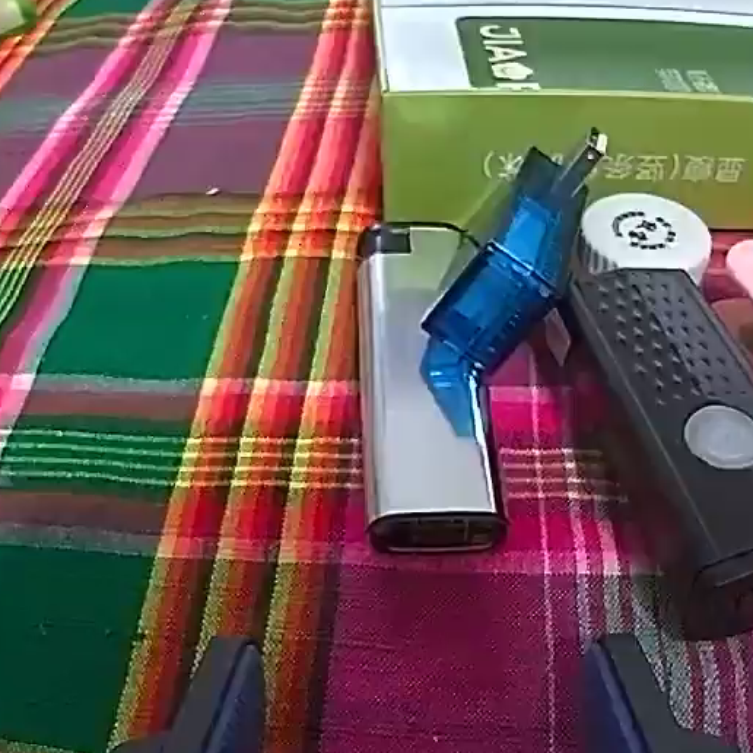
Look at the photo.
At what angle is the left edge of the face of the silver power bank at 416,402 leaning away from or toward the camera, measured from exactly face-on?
0°
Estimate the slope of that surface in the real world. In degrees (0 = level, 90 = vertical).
2°
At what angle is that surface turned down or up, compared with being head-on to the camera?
up by 42°
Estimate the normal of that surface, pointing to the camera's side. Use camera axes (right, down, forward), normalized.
x=-0.04, y=-0.70, z=-0.72
